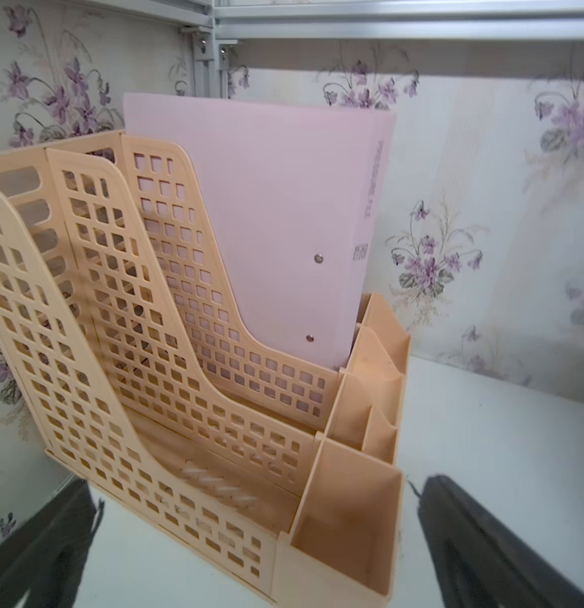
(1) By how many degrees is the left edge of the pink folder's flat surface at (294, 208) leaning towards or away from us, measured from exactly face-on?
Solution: 22° away
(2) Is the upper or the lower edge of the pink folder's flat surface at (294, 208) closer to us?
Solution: Upper
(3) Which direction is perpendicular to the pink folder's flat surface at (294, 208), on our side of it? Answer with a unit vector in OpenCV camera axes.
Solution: [-0.37, 0.52, -0.77]
